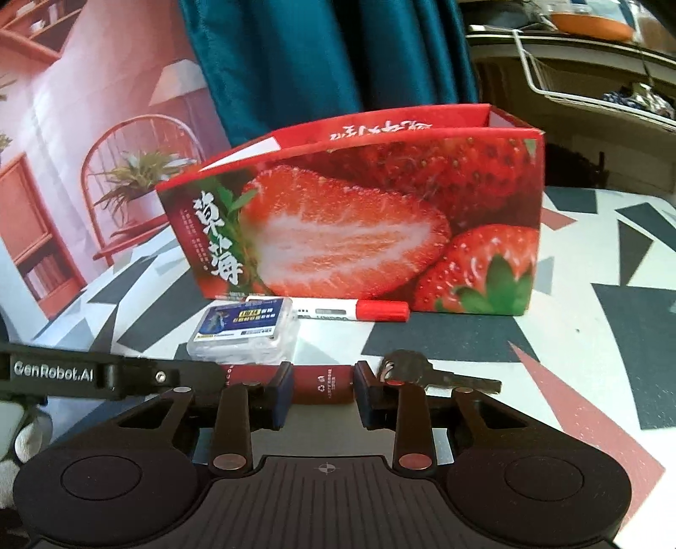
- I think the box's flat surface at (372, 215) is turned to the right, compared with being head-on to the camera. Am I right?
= no
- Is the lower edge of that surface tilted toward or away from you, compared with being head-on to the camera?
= away
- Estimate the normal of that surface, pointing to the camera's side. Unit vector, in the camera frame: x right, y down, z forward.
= (-0.33, 0.55, -0.77)
